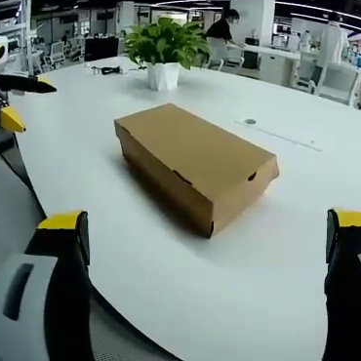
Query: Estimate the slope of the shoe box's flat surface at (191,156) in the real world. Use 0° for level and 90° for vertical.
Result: 0°
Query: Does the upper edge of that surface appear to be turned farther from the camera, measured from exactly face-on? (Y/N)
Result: Y
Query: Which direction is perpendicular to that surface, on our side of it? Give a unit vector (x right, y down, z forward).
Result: (-0.02, -0.74, -0.67)
